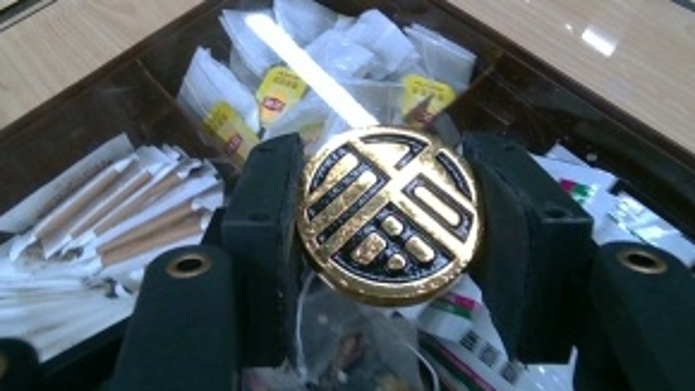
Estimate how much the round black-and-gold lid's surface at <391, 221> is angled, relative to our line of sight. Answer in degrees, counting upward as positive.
21
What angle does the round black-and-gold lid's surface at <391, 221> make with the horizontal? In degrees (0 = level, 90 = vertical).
3 deg
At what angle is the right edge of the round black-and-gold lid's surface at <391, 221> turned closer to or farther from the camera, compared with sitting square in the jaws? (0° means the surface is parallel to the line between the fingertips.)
closer by 4 deg
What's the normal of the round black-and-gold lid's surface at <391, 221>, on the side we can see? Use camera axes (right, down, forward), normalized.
(-0.05, -0.41, -0.91)
